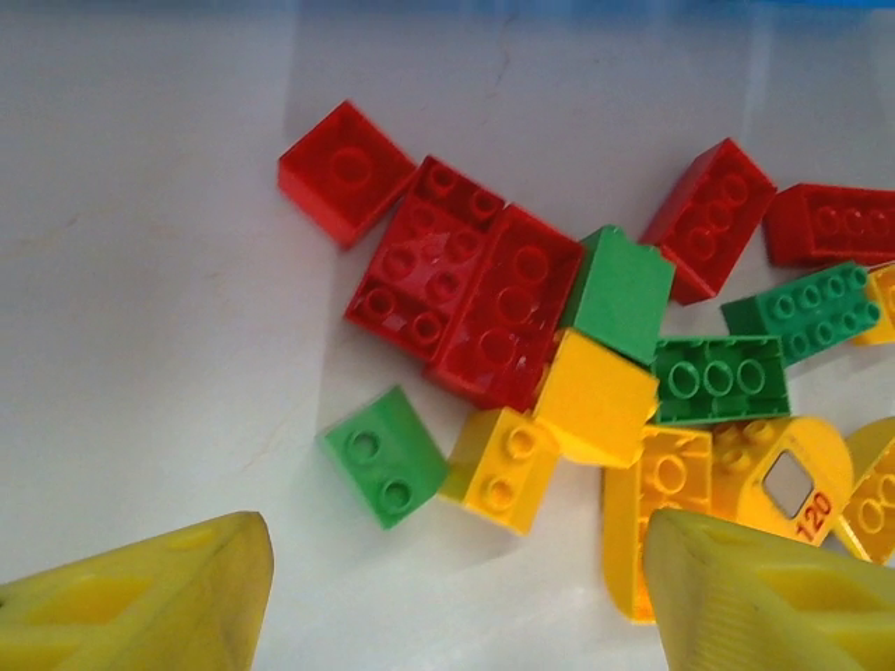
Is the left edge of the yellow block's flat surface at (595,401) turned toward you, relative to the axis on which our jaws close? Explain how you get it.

Normal (right, down, forward): [0.32, -0.14, -0.94]
Line between the fingertips: [1.00, -0.02, -0.02]
Result: yes

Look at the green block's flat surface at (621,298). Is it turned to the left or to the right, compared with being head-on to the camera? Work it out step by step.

Normal (right, down, forward): [0.32, -0.17, -0.93]
Result: right

